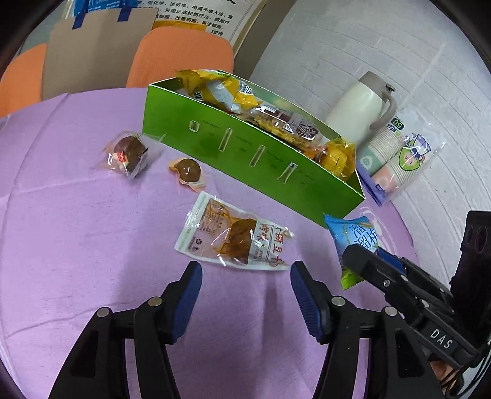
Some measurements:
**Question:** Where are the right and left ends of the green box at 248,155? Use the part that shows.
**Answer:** 351,220 and 139,105

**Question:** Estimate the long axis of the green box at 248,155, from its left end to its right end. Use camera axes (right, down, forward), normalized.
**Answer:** (0.88, 0.47, 0.09)

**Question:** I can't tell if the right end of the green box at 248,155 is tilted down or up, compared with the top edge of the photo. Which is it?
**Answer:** down

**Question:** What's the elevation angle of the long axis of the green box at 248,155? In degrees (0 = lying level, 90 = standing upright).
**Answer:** 1 degree

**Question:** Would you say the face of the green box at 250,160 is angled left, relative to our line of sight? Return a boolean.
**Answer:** true

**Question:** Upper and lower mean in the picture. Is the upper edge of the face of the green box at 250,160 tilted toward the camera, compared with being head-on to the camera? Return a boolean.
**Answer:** true

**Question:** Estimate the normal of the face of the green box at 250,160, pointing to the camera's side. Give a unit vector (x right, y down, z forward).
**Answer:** (-0.27, 0.65, -0.71)

